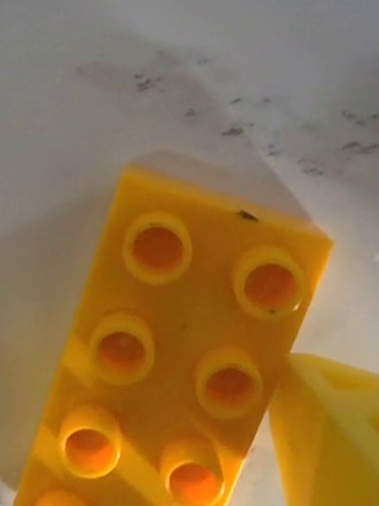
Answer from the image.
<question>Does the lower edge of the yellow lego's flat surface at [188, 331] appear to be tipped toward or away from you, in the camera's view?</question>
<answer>Away from me</answer>
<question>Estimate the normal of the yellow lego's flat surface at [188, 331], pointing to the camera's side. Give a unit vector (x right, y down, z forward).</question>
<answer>[-0.01, 0.29, -0.96]</answer>
